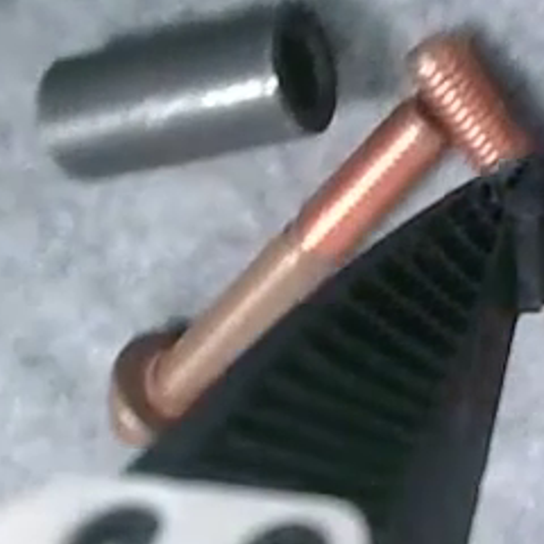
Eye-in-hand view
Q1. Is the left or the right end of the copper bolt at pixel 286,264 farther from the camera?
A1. Left.

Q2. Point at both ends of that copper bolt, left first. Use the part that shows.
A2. 115,431 and 434,121

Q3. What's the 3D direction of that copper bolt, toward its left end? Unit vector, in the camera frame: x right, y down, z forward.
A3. (-0.54, 0.55, 0.64)

